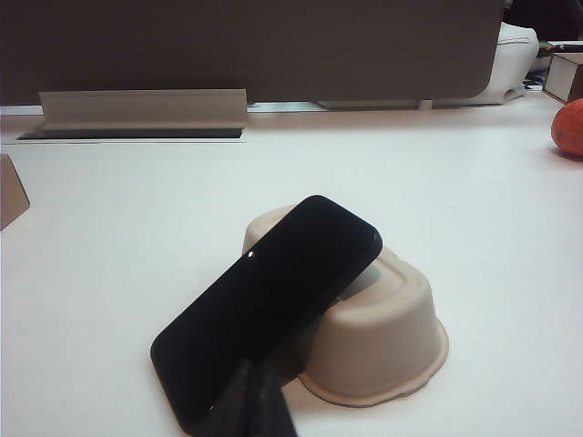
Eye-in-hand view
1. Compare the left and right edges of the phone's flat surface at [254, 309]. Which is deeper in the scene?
the left edge
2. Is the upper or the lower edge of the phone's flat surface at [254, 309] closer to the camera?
the lower edge
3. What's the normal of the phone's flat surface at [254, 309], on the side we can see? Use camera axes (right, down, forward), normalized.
x=-0.32, y=-0.65, z=-0.69
